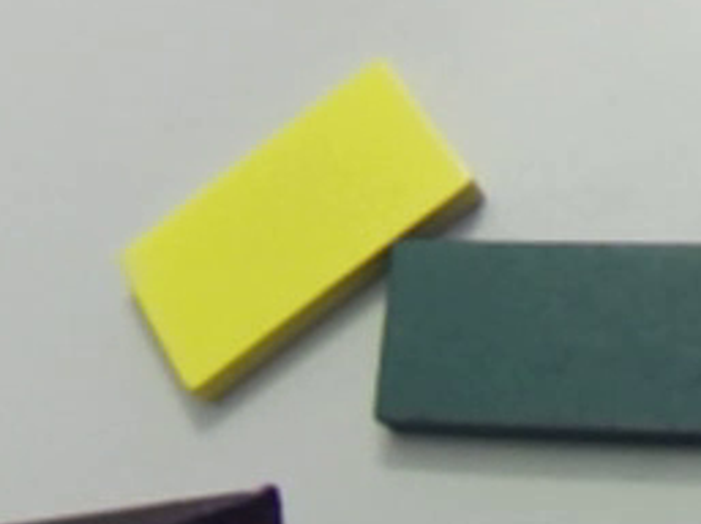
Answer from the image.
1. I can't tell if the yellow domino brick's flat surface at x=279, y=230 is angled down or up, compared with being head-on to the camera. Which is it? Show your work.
Normal (right, down, forward): x=-0.32, y=-0.29, z=-0.90
Result: Up
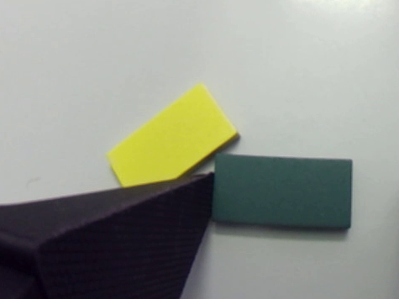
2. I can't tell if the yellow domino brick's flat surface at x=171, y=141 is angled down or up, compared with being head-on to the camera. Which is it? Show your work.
Normal (right, down, forward): x=-0.25, y=-0.15, z=-0.96
Result: Up
